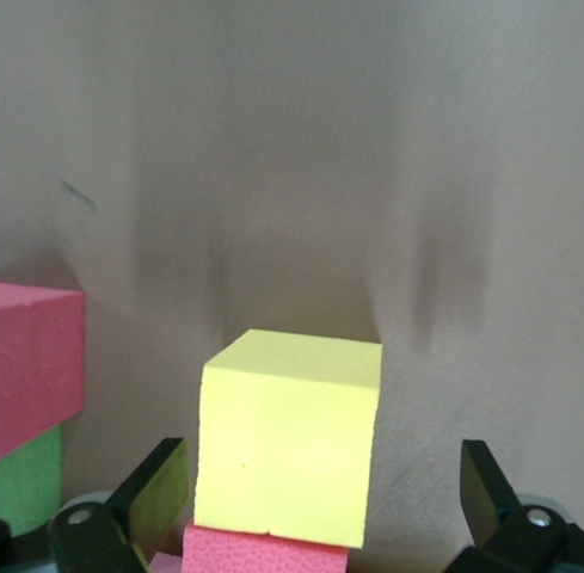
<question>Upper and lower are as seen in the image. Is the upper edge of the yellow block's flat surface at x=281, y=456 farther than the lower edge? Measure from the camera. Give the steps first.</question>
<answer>Normal (right, down, forward): x=-0.14, y=0.15, z=-0.98
Result: no</answer>
